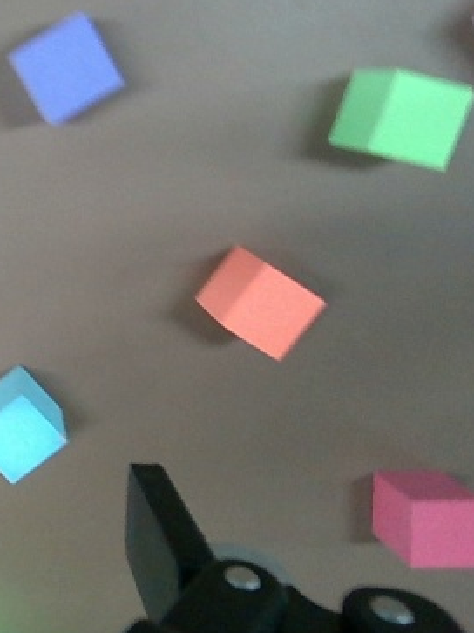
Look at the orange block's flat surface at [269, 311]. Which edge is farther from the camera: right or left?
Right.
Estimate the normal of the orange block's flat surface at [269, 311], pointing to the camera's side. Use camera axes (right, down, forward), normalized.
(0.32, 0.32, -0.89)
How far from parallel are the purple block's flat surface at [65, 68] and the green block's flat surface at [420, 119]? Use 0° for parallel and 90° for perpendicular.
10 deg.
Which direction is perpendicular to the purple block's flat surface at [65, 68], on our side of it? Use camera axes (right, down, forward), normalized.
(0.30, 0.31, -0.90)
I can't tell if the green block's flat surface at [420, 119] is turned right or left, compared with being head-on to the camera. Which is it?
Right.
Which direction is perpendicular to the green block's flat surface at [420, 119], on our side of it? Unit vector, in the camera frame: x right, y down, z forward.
(0.25, 0.46, -0.85)
